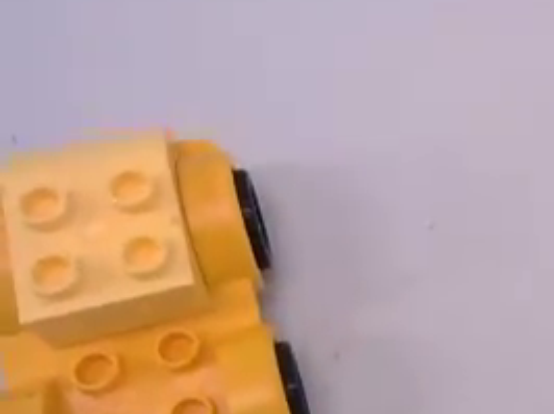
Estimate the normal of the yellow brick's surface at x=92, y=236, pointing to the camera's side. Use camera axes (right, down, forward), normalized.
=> (-0.08, -0.38, -0.92)
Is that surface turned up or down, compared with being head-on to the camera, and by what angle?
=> 21° up
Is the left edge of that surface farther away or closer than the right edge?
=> farther away
